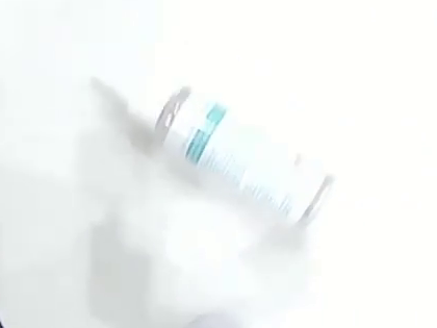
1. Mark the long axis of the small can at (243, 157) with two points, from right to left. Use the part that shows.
(321, 204) and (161, 109)
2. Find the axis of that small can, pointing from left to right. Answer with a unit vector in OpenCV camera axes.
x=0.86, y=0.50, z=-0.09
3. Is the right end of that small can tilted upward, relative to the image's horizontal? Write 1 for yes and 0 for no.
0
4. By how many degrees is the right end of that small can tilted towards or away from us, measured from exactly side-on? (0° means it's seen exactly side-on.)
3° towards.
